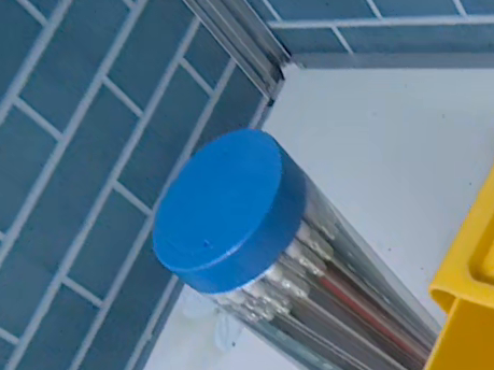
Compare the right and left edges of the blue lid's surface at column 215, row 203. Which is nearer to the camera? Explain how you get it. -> Normal (right, down, forward): [-0.62, -0.59, -0.52]
Result: Right.
